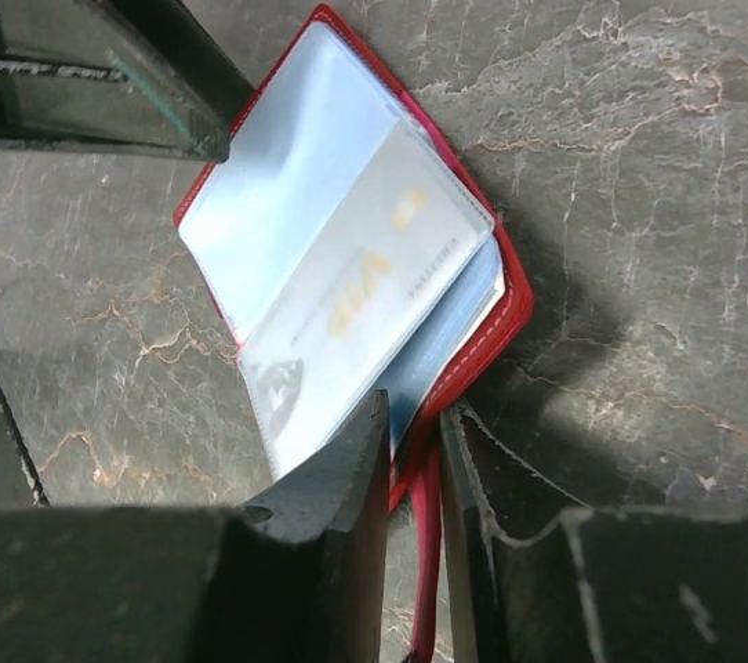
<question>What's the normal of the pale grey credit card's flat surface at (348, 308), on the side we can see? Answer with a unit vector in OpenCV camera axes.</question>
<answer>x=-0.72, y=-0.22, z=-0.65</answer>
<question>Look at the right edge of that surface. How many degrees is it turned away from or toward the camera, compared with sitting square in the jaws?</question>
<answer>Toward by 42°.</answer>
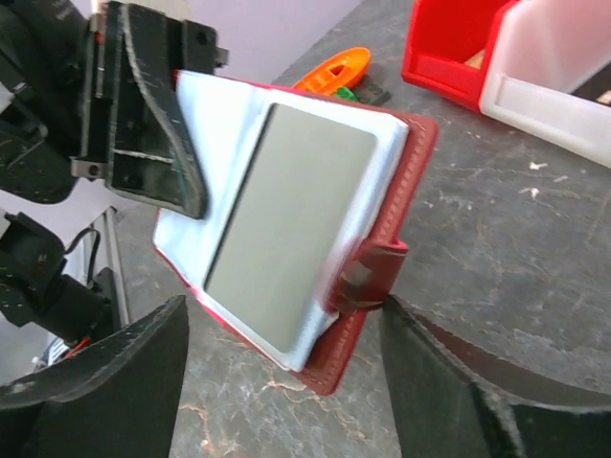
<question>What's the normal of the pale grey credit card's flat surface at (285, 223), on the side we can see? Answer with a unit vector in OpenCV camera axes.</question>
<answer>x=-0.57, y=-0.12, z=-0.81</answer>
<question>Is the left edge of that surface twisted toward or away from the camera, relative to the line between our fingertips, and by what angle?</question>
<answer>Away by 37°.</answer>
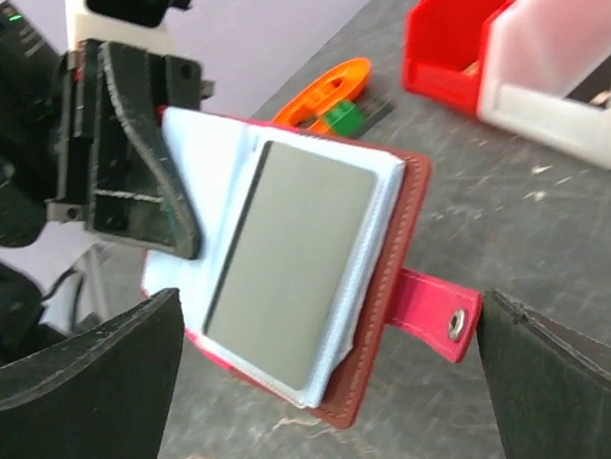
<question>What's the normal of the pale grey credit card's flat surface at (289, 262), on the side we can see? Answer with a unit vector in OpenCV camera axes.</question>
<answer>x=-0.56, y=-0.13, z=-0.82</answer>
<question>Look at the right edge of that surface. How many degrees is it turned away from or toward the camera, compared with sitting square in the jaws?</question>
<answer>Toward by 31°.</answer>
